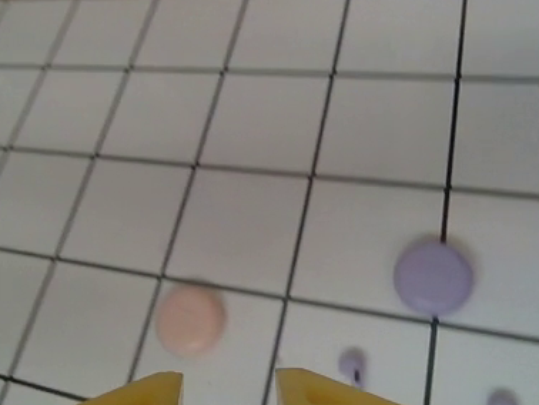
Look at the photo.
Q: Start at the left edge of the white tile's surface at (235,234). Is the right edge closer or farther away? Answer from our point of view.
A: closer
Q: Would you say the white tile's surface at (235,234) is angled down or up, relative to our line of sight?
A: up
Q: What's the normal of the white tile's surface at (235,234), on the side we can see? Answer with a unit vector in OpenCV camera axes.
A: x=-0.19, y=-0.45, z=-0.87
